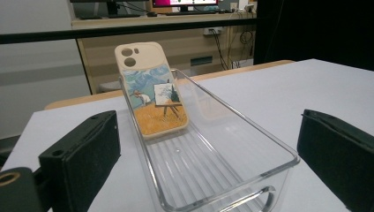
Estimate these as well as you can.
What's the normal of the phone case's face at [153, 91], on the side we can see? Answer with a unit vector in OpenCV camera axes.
x=0.25, y=-0.44, z=-0.86
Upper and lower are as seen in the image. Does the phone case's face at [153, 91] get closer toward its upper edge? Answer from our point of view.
No.
